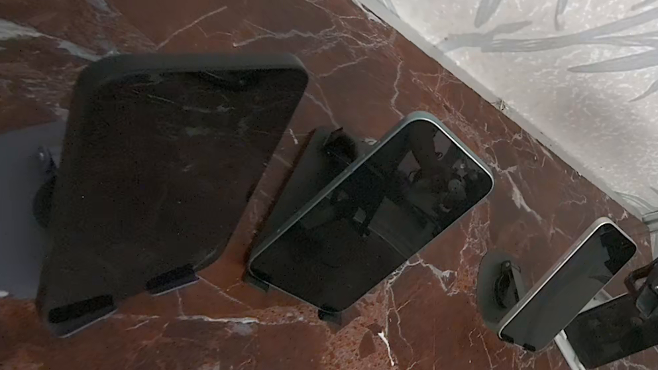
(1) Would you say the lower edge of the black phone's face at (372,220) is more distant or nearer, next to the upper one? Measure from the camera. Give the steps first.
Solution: Normal (right, down, forward): x=-0.10, y=0.61, z=-0.79
Result: more distant
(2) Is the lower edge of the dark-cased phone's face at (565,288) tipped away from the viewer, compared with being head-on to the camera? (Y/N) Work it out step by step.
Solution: Normal (right, down, forward): x=0.05, y=0.55, z=-0.83
Result: Y
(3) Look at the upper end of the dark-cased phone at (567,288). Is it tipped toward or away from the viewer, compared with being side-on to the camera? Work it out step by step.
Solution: Ends: upper (622,230); lower (510,349)
Axis, lower to upper (right, down, forward): x=0.57, y=-0.70, z=-0.43
Result: toward
